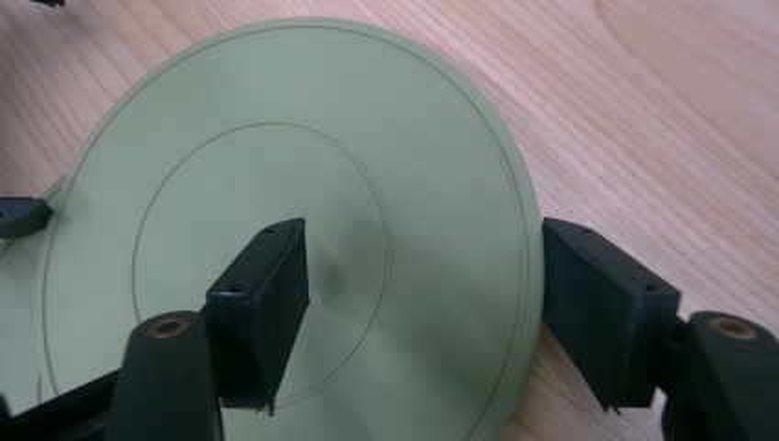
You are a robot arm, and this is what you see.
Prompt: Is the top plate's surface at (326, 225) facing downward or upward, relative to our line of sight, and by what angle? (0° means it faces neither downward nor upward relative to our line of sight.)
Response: 10 deg up.

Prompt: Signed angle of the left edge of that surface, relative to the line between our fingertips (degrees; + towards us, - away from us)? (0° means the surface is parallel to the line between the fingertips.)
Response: -11

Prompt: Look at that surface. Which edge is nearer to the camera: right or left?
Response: Right.

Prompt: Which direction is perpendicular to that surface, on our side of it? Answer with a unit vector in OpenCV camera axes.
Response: [-0.18, -0.18, -0.97]

